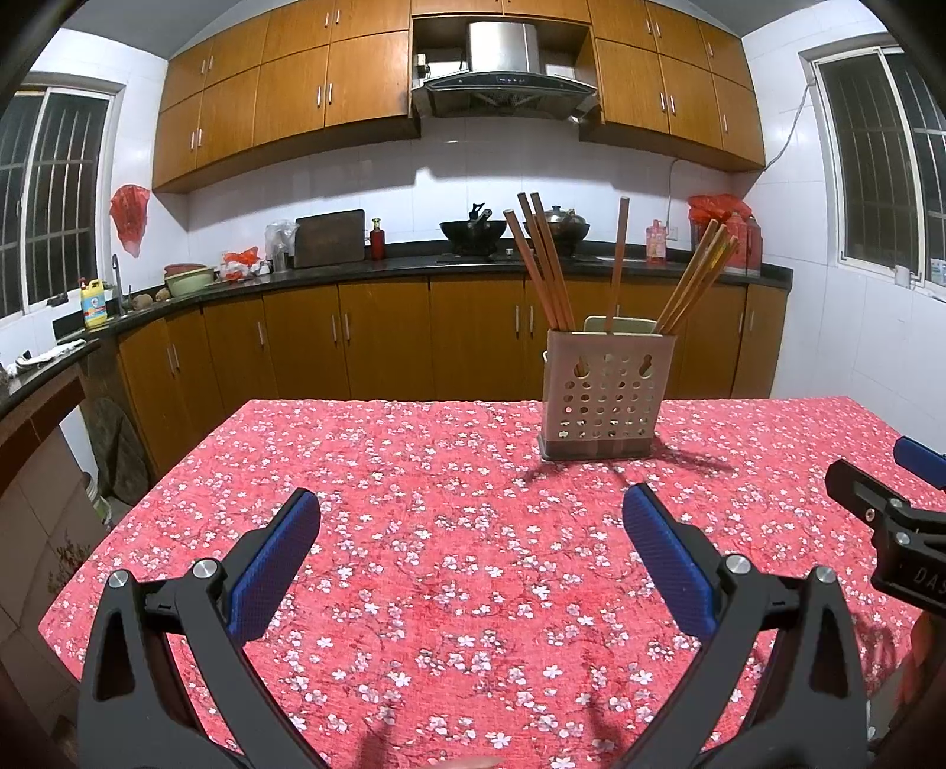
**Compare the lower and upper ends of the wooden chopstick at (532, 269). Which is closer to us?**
The upper end

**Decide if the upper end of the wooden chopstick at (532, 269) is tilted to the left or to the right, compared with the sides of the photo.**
To the left

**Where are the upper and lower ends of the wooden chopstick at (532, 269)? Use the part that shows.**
(507, 209) and (556, 329)

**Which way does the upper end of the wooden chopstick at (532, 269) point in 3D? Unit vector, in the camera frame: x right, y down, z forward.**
x=-0.42, y=-0.71, z=-0.56

